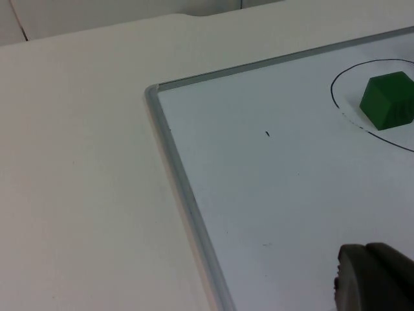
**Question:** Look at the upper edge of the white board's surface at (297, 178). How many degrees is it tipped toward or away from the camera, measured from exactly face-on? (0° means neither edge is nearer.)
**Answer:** 39 degrees away.

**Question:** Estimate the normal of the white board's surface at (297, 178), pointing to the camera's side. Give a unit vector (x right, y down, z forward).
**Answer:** (-0.03, -0.67, -0.74)

